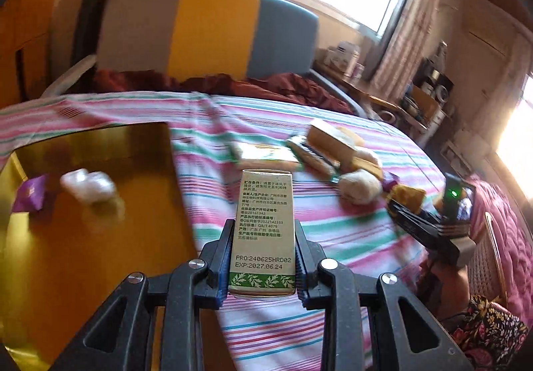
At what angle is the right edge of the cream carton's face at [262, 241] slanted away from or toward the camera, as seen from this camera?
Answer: 2 degrees away from the camera
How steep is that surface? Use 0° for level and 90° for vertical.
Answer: 15 degrees
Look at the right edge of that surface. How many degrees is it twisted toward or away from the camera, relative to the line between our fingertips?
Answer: 1 degree away from the camera
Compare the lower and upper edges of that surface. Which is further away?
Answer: The upper edge
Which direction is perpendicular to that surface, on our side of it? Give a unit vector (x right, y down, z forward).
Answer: [0.05, -0.59, -0.81]
